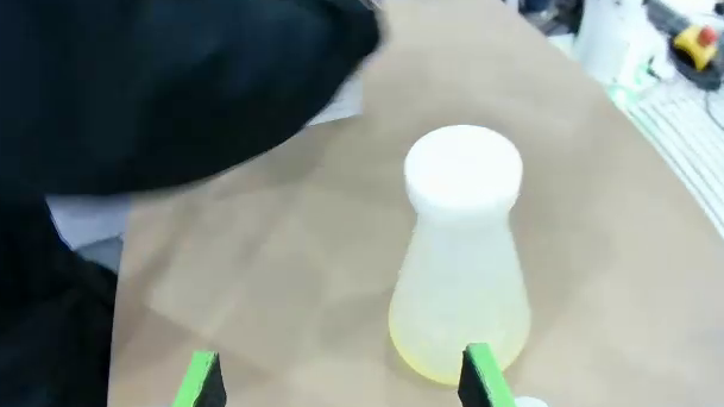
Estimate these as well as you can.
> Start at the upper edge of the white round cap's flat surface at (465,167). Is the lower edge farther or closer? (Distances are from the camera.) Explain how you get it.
Normal (right, down, forward): [-0.16, -0.62, -0.77]
Result: Closer.
